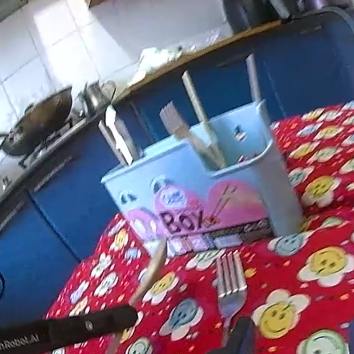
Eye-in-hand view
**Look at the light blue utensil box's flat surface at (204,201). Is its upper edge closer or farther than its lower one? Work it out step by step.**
Normal (right, down, forward): (-0.46, 0.45, -0.76)
Result: Closer.

